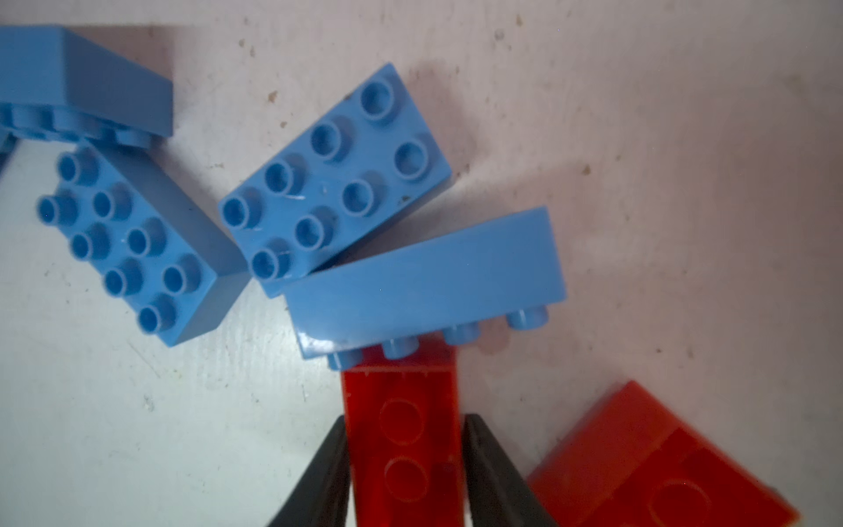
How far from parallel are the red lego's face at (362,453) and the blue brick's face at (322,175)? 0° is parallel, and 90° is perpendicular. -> 11°
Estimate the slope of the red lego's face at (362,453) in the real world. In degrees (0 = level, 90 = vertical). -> 11°
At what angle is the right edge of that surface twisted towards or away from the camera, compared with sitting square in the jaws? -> 1° towards
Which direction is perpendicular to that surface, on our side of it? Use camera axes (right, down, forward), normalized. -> (0.05, 0.04, -1.00)
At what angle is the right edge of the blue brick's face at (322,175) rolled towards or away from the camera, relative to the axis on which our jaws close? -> 11° towards
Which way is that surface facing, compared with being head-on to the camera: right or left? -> left
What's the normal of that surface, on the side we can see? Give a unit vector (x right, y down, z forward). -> (-0.13, 0.11, -0.98)
